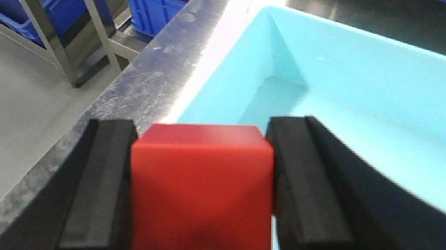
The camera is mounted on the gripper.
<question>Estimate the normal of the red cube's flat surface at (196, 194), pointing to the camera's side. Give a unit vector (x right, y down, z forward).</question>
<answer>(0.07, 0.39, -0.92)</answer>
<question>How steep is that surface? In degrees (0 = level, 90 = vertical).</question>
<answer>57 degrees.</answer>
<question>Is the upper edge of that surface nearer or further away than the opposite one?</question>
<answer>Nearer.</answer>
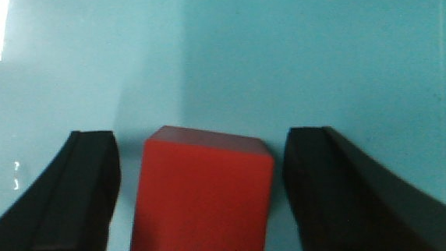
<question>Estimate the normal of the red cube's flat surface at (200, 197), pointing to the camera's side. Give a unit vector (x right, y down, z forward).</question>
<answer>(-0.01, 0.09, -1.00)</answer>
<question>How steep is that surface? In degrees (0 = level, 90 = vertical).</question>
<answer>1 degree.</answer>
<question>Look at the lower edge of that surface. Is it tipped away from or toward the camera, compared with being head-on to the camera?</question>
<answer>Away from the camera.</answer>
